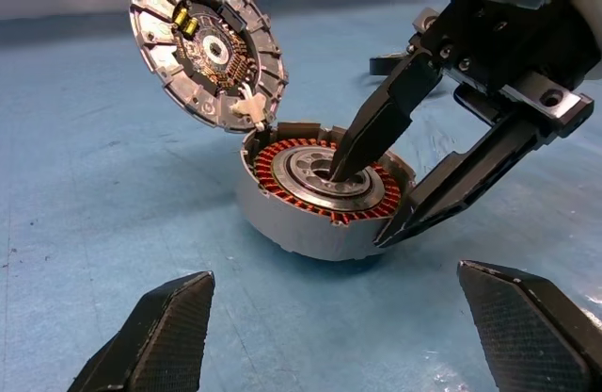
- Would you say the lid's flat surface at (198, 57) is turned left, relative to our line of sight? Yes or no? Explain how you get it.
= Normal (right, down, forward): x=0.75, y=-0.06, z=-0.66
Result: No
